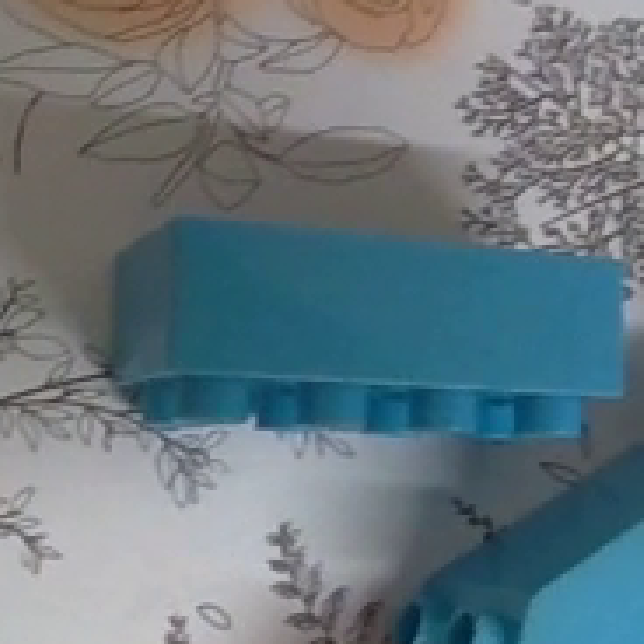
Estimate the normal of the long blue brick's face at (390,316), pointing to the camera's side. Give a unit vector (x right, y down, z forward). x=0.36, y=-0.09, z=-0.93
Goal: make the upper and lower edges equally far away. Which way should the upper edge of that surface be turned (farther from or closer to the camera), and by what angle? Turn it closer to the camera by 6°.
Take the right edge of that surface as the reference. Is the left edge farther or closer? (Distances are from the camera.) Closer.
